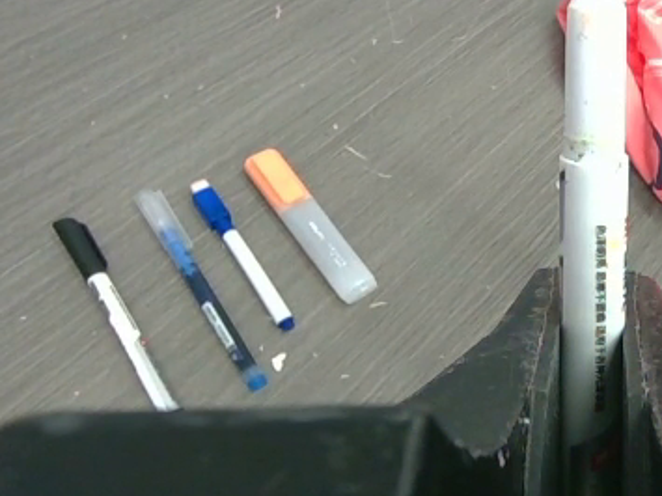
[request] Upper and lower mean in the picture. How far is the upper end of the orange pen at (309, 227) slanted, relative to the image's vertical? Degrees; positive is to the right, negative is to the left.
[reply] -37
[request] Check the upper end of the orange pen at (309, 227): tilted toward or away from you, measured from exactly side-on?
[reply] away from me
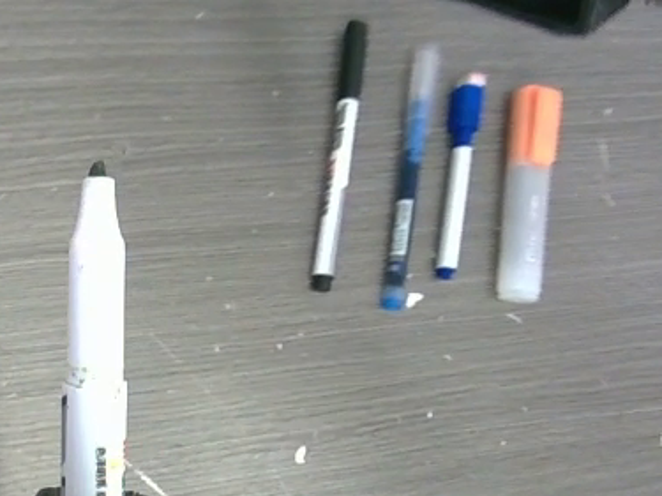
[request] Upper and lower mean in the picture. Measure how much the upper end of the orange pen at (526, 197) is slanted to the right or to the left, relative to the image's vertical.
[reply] 6° to the right
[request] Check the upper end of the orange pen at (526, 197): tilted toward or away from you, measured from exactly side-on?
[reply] away from me
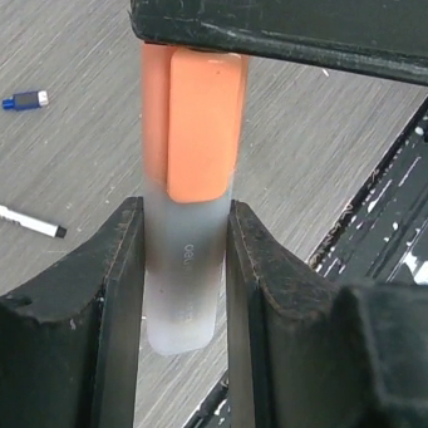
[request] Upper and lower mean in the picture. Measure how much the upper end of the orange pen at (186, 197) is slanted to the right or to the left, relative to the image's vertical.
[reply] 4° to the right
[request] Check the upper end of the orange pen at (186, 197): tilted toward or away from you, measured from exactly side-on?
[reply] toward me
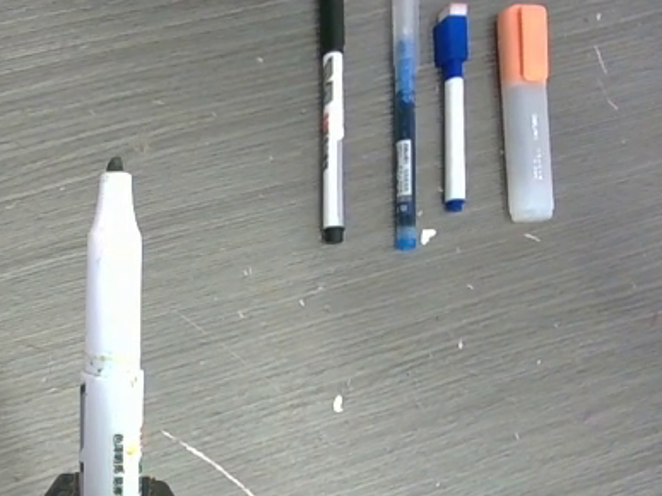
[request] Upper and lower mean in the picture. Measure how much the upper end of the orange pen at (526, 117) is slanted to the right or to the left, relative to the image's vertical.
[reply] 3° to the left
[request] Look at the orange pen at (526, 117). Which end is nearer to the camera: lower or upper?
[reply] the lower end
